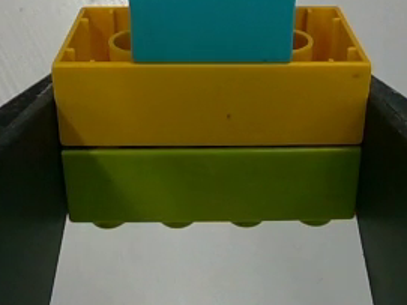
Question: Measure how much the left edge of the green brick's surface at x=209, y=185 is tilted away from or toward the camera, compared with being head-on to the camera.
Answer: 2° toward

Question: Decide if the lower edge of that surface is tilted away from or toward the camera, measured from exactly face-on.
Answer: Away

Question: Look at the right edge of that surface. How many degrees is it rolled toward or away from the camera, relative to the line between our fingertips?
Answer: 2° away

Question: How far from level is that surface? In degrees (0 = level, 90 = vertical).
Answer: 48°

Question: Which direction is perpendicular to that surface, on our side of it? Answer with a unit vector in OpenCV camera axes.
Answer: (0.01, 0.61, -0.79)

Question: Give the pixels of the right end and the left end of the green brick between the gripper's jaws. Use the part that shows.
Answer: x=362, y=184 and x=61, y=187

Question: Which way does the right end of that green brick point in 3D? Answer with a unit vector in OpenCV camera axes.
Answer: (1.00, -0.01, 0.02)

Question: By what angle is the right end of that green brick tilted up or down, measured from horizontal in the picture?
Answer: 0°

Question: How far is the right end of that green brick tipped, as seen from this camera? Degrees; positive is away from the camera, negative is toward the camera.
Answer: 2

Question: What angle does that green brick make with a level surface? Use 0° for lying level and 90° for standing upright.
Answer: 10°

